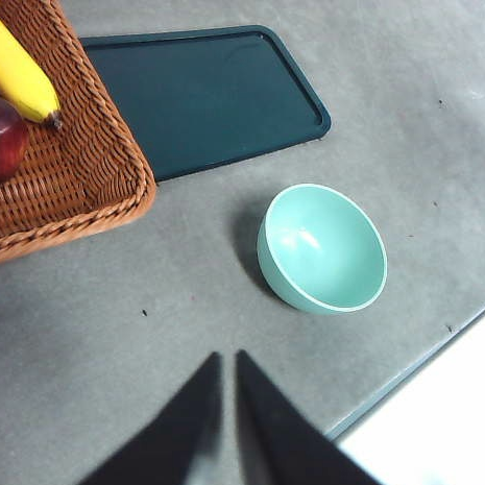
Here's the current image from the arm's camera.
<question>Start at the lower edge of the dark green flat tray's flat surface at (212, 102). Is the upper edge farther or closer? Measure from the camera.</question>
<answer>Farther</answer>
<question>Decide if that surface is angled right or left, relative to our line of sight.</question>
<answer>Right</answer>
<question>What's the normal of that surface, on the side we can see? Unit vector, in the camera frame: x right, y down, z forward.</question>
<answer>[0.41, -0.45, -0.79]</answer>
